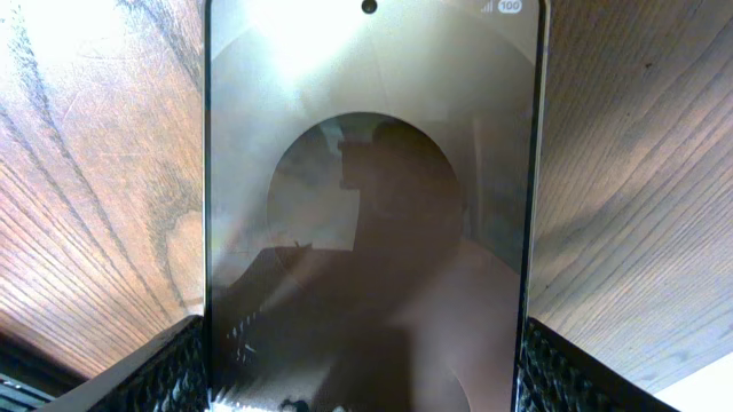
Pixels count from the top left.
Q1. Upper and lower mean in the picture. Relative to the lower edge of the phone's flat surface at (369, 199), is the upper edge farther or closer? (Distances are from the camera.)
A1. Closer.

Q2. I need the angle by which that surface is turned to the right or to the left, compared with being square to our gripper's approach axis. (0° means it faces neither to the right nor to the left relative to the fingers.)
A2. 4 degrees to the left.

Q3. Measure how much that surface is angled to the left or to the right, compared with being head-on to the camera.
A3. 4 degrees to the left.

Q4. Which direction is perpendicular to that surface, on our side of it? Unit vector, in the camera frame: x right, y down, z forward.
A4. (-0.07, 0.23, -0.97)

